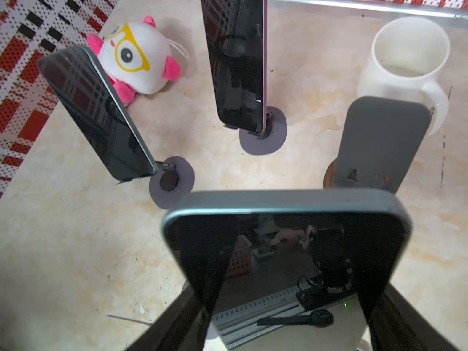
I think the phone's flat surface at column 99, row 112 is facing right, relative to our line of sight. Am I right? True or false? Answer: false
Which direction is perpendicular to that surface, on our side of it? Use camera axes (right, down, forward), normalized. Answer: (-0.32, 0.50, -0.80)
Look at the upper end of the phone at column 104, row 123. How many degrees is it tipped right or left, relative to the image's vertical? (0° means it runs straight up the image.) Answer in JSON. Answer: {"direction": "left", "degrees": 32}
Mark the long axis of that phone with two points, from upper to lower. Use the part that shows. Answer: column 56, row 48 and column 140, row 180
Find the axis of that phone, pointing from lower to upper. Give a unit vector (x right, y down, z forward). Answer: (-0.34, -0.85, -0.39)
